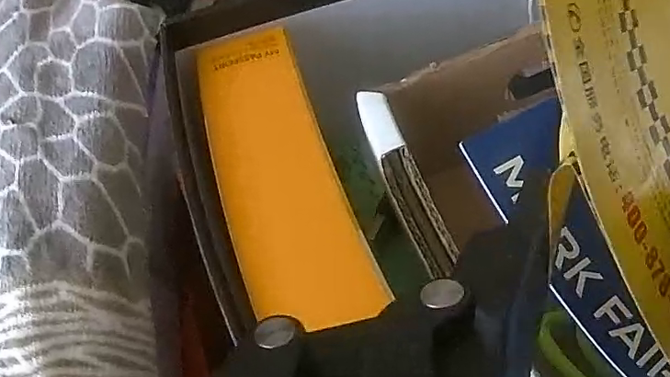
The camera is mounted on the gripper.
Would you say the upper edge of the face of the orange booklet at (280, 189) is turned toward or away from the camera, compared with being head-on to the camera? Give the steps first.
Normal (right, down, forward): [-0.11, -0.55, -0.82]
Result: Away from the camera

